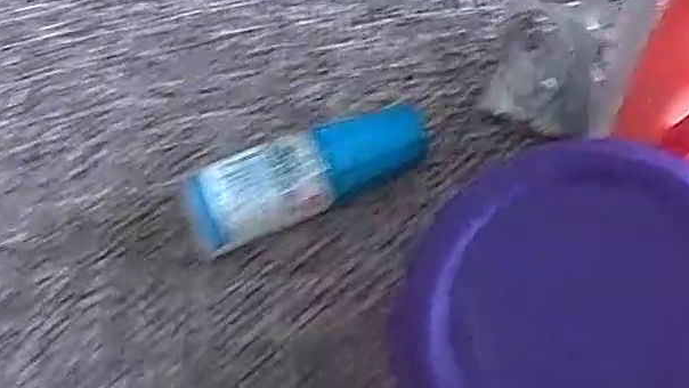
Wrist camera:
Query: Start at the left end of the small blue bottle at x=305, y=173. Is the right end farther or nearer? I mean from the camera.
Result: farther
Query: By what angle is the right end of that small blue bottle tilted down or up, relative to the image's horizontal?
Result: 22° up
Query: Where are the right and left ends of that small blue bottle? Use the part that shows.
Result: x=425, y=127 and x=188, y=223
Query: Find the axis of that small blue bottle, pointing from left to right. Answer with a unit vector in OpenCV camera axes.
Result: x=0.89, y=-0.36, z=0.29
